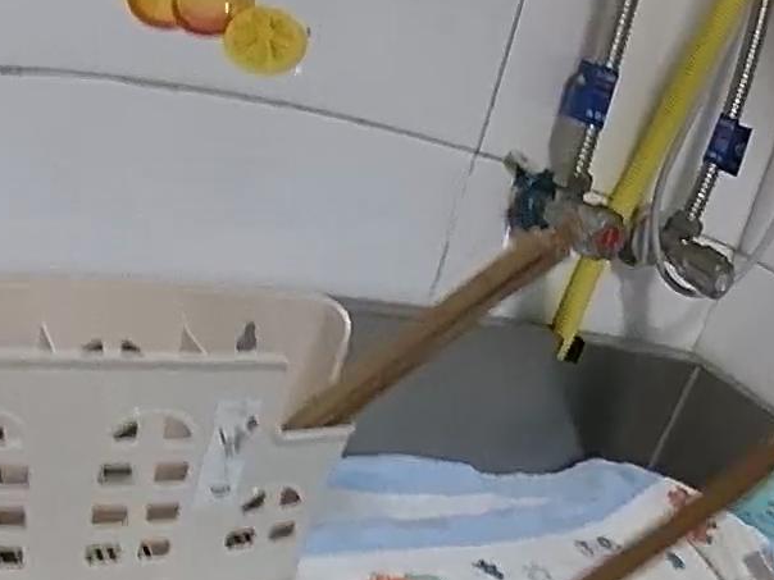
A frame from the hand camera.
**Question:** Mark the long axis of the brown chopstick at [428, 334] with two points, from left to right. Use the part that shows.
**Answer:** [294, 440] and [561, 230]

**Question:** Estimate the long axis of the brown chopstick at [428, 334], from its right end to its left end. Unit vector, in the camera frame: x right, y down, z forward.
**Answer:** x=-0.68, y=0.60, z=0.41

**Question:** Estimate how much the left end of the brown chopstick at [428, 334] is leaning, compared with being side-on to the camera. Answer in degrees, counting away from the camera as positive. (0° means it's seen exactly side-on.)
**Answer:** 26

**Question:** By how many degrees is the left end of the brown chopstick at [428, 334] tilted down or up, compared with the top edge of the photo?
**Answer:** 38 degrees down

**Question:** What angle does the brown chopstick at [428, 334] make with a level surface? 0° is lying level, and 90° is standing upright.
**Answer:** 60 degrees

